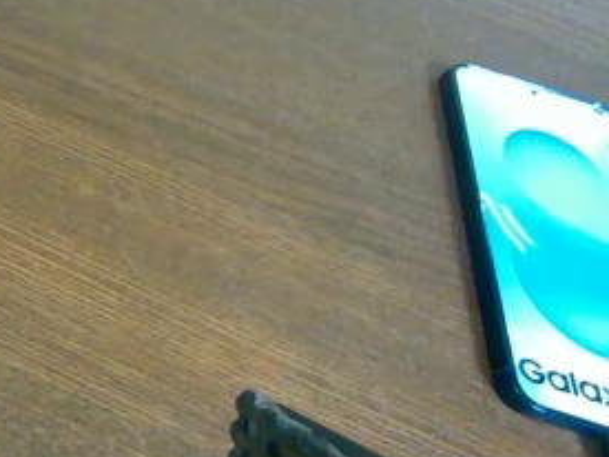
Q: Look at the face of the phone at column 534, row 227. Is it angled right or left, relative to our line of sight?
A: right
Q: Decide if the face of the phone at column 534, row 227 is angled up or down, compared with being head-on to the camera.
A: up
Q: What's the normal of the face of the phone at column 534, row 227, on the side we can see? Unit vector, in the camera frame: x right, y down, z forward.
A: x=0.56, y=-0.47, z=-0.69
